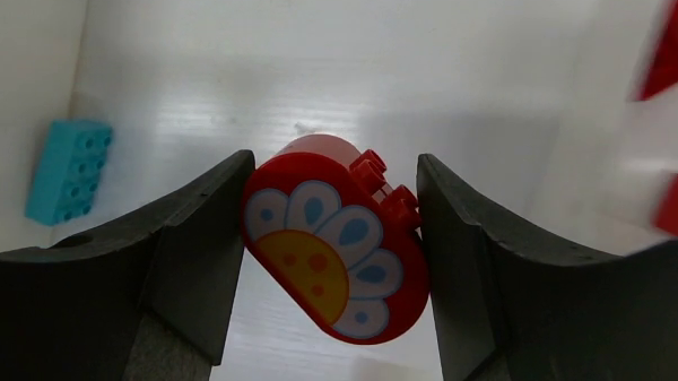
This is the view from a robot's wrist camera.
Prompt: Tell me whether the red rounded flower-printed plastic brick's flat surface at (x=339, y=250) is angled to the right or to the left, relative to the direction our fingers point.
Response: left

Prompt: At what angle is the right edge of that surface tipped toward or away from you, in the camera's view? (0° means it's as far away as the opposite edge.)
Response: toward by 13°

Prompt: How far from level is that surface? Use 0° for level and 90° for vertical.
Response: 8°

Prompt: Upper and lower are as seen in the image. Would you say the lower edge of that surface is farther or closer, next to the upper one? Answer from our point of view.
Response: farther

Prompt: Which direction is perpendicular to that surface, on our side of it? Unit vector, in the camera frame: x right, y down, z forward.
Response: x=-0.20, y=0.30, z=-0.93

